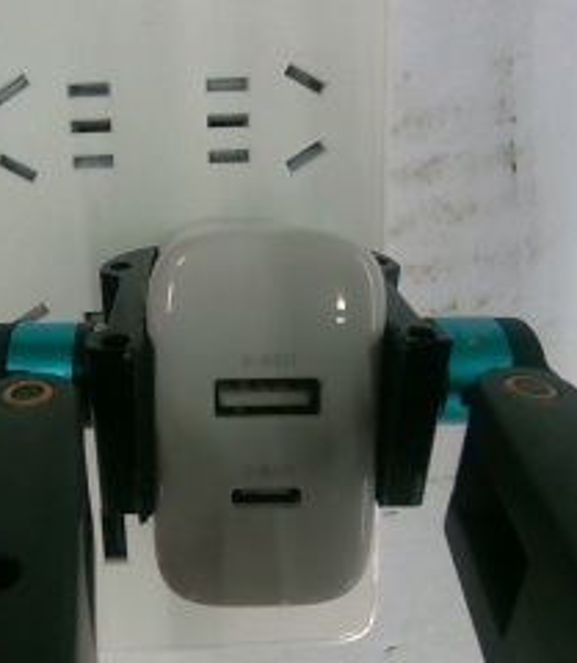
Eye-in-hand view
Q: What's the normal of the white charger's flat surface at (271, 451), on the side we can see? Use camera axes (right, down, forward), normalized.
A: x=0.15, y=0.20, z=-0.97
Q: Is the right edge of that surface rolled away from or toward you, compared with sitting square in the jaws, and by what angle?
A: 1° toward me
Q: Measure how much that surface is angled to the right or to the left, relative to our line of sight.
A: 7° to the right
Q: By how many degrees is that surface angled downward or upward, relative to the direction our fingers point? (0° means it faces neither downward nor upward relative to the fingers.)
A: 7° upward
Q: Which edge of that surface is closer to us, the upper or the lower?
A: the upper edge
